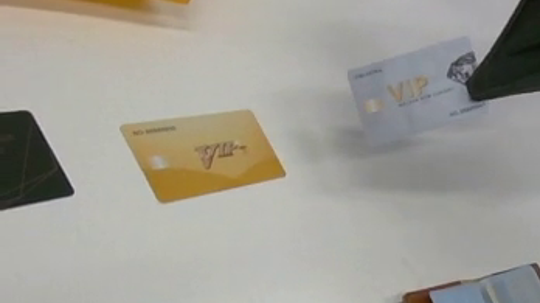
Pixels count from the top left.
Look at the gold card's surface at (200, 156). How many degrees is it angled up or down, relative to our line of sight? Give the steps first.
Normal (right, down, forward): x=0.36, y=-0.54, z=-0.76
Result: up by 34°
